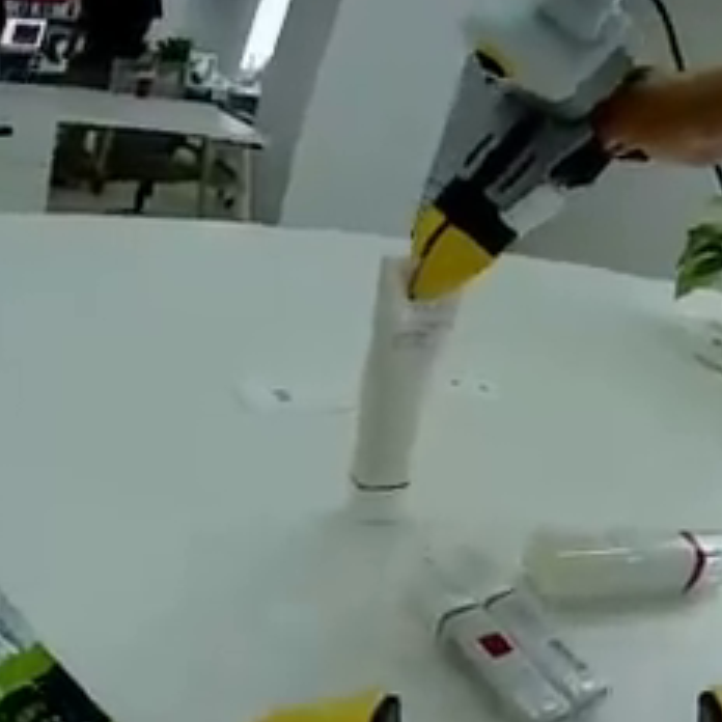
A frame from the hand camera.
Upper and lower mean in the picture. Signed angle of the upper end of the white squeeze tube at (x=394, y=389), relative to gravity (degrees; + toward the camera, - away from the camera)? 1
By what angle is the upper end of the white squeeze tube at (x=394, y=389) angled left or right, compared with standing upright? 3 degrees left.
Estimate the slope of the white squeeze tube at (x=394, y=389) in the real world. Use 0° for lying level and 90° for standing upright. 87 degrees.
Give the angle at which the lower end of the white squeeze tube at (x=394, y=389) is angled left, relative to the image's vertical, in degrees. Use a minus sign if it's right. 11
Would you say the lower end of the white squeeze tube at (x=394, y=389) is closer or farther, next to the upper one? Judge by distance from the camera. Farther.
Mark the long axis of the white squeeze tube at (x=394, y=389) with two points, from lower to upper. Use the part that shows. (x=370, y=519) and (x=423, y=259)
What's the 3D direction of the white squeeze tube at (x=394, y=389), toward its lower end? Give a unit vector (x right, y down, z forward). x=-0.16, y=0.90, z=0.41
